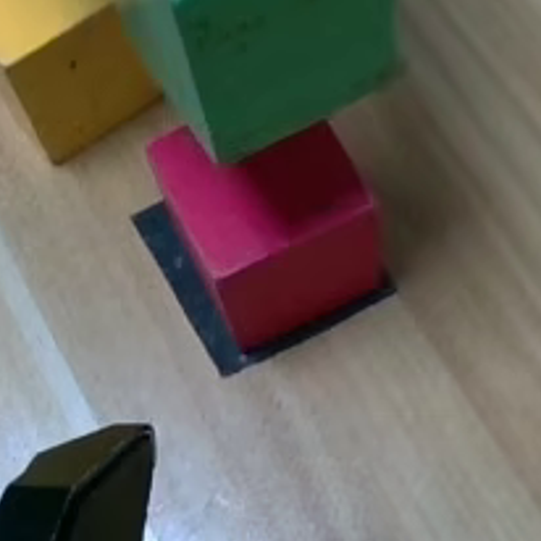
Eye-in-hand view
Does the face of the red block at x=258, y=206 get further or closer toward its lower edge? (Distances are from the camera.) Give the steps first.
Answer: Normal (right, down, forward): [-0.10, -0.46, -0.88]
Result: closer
